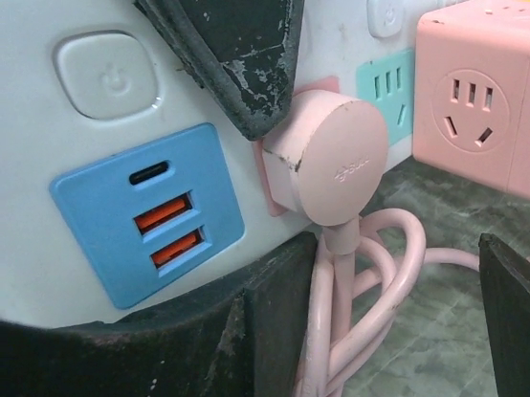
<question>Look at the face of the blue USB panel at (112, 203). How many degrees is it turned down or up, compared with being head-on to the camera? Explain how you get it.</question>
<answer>Normal (right, down, forward): [0.60, 0.32, -0.73]
Result: 21° down</answer>
